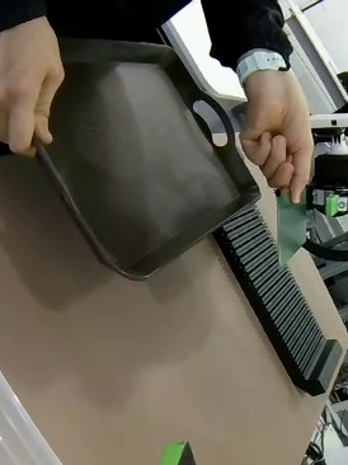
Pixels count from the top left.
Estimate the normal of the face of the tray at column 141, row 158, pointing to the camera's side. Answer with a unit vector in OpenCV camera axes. x=0.70, y=-0.36, z=-0.61
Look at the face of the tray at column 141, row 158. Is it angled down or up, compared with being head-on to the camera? Up.
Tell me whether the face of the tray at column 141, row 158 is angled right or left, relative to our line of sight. Right.
